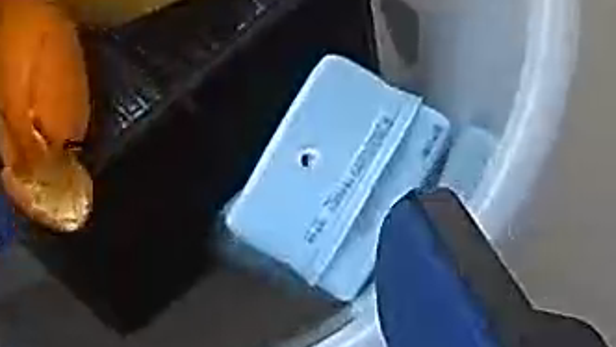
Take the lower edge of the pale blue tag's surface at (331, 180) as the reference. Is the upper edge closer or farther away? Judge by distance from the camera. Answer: Farther away.
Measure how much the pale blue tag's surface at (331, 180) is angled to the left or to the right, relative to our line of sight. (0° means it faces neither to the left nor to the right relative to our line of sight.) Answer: 5 degrees right.
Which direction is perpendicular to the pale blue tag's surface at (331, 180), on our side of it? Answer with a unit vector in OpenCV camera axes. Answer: [0.07, -0.18, -0.98]
